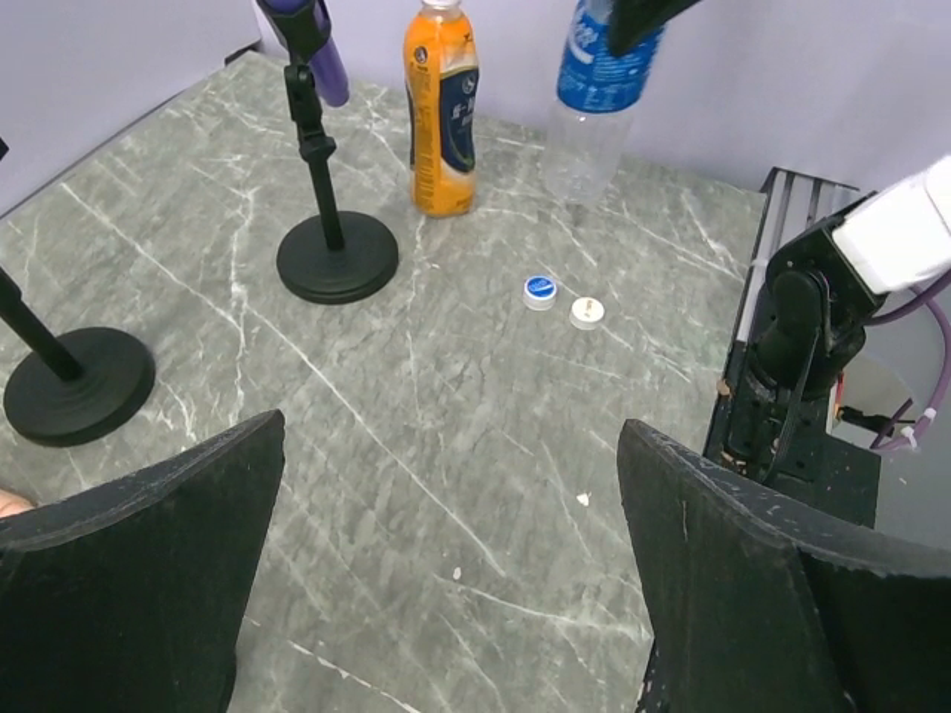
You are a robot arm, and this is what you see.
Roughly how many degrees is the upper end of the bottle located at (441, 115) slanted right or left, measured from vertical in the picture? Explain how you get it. Ends: upper (437, 0); lower (445, 216)
Result: left by 2°
